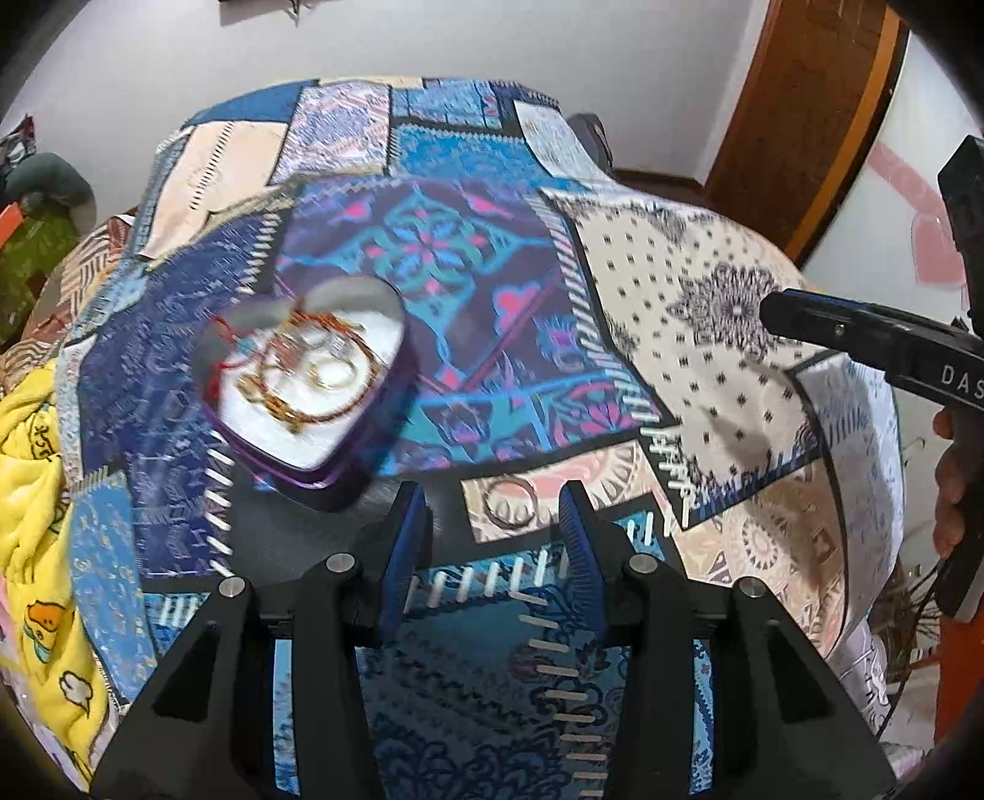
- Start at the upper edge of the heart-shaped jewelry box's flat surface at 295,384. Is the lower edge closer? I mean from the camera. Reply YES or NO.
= YES
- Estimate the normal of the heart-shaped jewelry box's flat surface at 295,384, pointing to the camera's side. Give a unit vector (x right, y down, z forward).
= [0.11, -0.63, -0.77]
